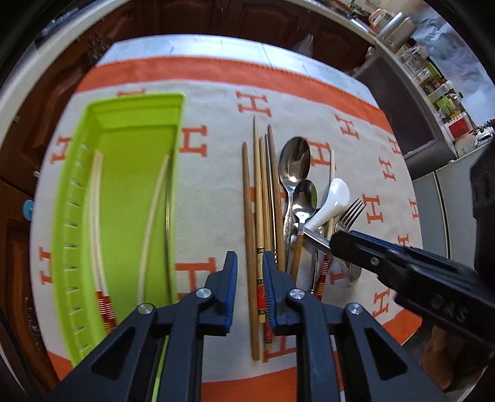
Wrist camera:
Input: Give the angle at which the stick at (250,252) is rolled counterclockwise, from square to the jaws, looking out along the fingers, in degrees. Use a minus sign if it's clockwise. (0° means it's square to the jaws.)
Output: 4
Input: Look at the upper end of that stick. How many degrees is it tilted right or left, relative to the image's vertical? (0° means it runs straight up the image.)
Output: Left by 3°.
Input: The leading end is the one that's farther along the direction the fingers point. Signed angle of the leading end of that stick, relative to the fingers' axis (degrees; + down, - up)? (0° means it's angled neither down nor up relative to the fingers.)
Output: -60
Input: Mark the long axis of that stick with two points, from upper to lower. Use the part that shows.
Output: (244,142) and (256,360)
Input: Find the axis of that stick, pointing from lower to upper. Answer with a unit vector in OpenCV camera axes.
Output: [-0.05, -0.96, 0.29]
